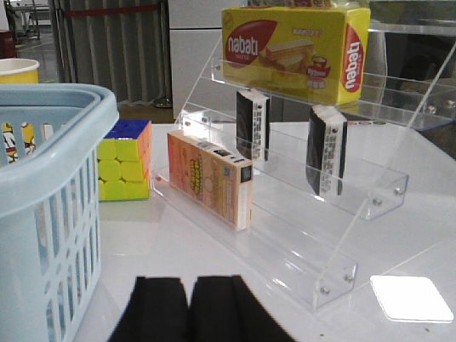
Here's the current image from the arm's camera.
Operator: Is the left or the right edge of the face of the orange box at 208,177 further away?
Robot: The left edge
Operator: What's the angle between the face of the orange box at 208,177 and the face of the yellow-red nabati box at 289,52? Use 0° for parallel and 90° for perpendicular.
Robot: 2 degrees
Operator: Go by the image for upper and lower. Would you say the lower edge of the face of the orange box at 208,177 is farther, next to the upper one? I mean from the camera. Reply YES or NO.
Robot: YES
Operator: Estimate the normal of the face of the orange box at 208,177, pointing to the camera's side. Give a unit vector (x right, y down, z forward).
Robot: x=-0.79, y=0.22, z=-0.56
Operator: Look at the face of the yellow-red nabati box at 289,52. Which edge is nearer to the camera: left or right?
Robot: The right edge
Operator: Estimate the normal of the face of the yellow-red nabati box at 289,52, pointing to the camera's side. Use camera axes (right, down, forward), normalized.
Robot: x=-0.80, y=0.25, z=-0.55
